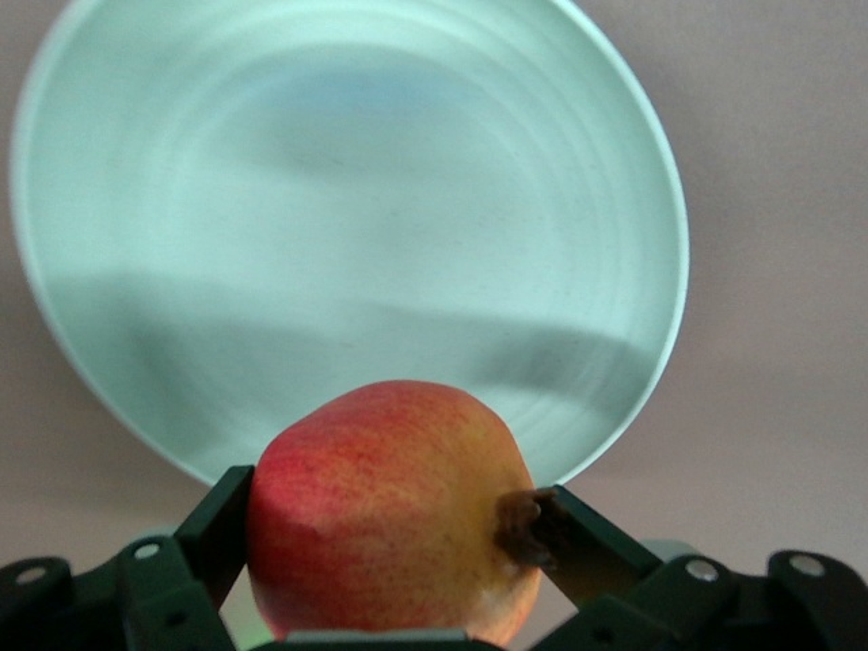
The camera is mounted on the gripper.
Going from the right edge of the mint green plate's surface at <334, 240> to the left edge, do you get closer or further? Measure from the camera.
Further.
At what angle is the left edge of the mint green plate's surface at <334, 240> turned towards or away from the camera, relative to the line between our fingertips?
5° away from the camera.
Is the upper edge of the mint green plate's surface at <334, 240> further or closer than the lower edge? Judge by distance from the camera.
Closer.
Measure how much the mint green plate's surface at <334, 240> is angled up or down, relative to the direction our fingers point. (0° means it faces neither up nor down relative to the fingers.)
19° down.
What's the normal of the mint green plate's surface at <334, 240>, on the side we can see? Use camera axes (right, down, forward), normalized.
(-0.08, 0.43, -0.90)
